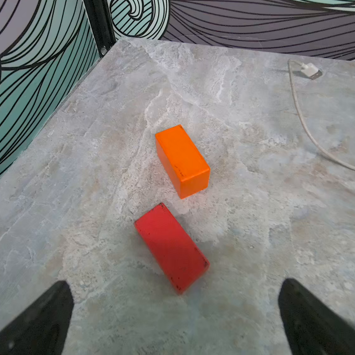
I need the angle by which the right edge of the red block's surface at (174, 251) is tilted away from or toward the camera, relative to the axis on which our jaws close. Toward by 4 degrees
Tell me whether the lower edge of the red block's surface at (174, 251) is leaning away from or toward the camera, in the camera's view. Toward
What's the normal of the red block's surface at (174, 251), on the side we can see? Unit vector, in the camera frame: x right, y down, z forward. [-0.06, -0.60, -0.80]
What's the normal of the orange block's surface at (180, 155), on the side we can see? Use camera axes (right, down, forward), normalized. [-0.05, -0.56, -0.83]
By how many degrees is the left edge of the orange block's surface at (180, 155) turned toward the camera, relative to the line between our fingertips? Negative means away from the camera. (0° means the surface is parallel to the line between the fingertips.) -3
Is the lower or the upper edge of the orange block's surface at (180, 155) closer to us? Lower
